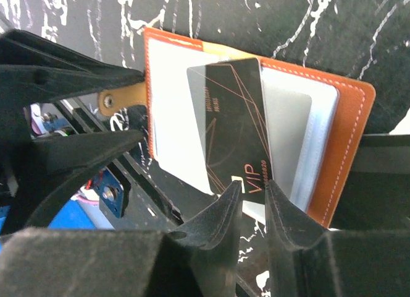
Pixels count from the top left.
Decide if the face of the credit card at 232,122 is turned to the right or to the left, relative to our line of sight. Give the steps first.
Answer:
Normal (right, down, forward): x=-0.67, y=0.31, z=-0.68
Result: to the left
